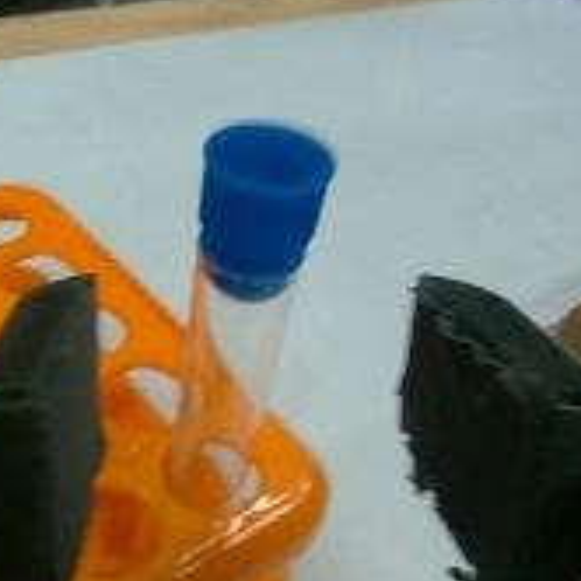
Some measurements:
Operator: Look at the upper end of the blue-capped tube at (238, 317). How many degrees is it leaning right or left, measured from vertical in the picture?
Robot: Right by 11°
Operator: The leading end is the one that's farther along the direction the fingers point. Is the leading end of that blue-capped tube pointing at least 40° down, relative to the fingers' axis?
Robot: Yep
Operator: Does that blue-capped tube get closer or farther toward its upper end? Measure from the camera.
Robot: Closer
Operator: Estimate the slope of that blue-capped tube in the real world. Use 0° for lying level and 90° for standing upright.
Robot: 86°
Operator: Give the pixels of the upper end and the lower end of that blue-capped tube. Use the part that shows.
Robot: (277, 124) and (199, 509)
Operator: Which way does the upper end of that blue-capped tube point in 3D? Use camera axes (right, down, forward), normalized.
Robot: (0.19, -0.72, -0.67)
